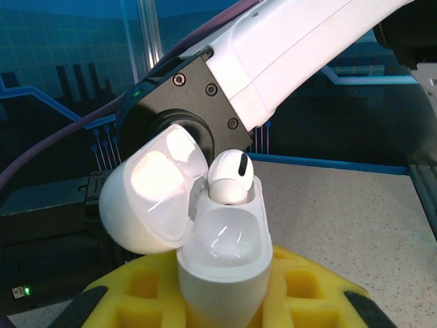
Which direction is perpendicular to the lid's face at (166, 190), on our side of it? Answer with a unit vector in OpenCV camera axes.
x=0.81, y=-0.51, z=-0.31
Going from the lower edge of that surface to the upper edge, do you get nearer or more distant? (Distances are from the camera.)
more distant
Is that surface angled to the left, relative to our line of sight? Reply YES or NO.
NO
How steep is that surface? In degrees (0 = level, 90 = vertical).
59 degrees
